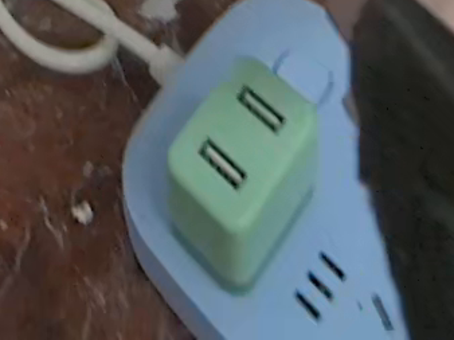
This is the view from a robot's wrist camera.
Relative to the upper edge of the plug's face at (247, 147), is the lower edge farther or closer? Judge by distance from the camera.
Closer
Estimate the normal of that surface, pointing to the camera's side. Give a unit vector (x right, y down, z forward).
x=0.04, y=-0.35, z=-0.94
